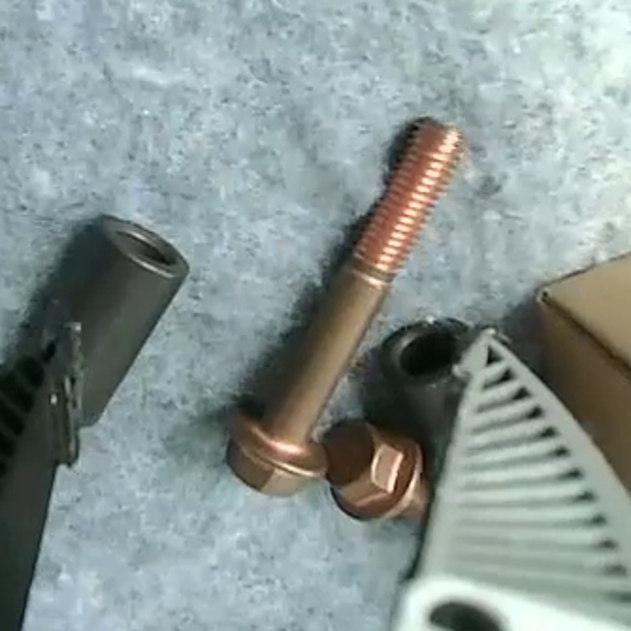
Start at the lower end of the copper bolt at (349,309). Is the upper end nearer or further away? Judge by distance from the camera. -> Nearer
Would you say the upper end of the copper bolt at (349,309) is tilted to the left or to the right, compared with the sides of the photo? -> To the right
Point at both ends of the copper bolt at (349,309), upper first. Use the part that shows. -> (444,124) and (257,489)
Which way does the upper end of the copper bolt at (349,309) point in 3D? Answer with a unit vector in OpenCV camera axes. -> x=0.44, y=-0.87, z=-0.22
